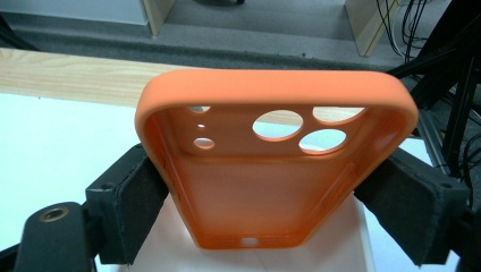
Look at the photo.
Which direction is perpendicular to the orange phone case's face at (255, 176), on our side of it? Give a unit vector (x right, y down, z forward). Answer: [0.01, 0.76, -0.65]
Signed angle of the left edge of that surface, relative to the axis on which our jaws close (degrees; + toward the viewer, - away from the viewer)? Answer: 1
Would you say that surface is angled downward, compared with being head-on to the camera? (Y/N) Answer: Y
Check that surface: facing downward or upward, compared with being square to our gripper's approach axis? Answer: down
